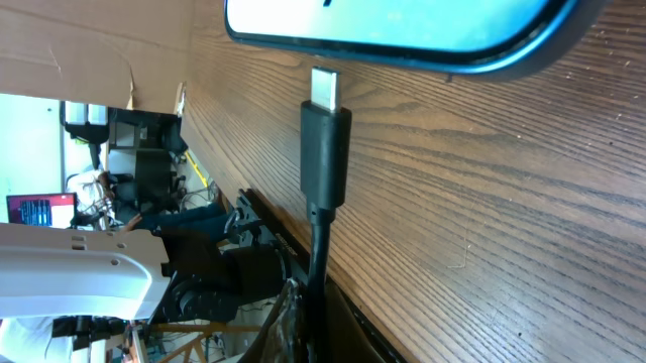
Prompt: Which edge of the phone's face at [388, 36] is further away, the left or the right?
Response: left

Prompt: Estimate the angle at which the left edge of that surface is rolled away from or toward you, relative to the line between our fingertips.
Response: away by 48 deg

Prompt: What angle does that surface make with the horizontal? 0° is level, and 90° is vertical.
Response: 6 deg

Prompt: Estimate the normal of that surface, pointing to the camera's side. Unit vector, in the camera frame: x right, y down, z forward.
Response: [-0.74, 0.11, -0.66]

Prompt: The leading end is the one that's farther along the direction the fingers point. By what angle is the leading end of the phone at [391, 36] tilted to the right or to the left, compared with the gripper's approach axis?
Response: left by 41 deg

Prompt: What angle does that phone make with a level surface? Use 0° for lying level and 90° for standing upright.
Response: 5 deg

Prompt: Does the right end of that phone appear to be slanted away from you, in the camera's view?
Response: nope

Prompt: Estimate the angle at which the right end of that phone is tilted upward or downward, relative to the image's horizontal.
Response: down by 4 deg

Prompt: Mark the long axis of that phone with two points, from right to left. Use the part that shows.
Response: [585, 52] and [225, 24]

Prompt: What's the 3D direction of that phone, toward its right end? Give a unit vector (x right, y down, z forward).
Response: [0.65, 0.36, -0.67]

